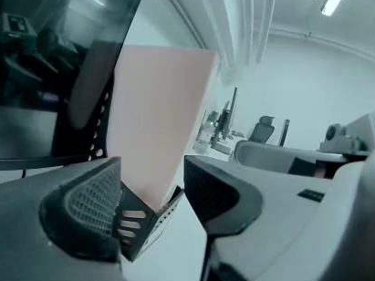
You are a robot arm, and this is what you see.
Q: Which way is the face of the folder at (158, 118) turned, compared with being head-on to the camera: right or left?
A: left
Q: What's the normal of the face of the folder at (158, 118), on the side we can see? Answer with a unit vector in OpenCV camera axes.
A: x=-0.26, y=0.12, z=-0.96
